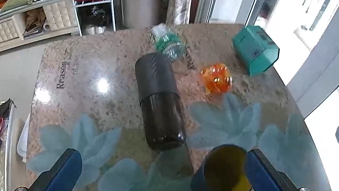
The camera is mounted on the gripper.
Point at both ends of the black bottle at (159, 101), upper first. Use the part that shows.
(150, 53) and (169, 149)
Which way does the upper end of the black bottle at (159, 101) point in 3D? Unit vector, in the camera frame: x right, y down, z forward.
(-0.20, -0.89, 0.42)
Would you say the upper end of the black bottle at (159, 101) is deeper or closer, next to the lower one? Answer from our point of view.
Deeper.
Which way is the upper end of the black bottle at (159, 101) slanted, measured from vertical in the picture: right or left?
Left.
